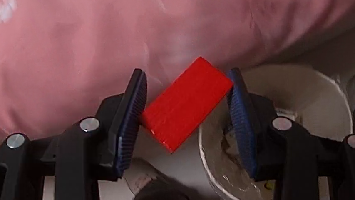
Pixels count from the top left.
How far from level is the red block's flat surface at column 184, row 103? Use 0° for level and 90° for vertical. 15 deg.
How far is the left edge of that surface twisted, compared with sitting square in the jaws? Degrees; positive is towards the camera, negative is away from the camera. 2
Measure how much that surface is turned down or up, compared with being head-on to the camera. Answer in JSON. {"direction": "up", "degrees": 18}
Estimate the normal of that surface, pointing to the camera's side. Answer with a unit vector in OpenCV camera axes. x=0.01, y=-0.32, z=-0.95
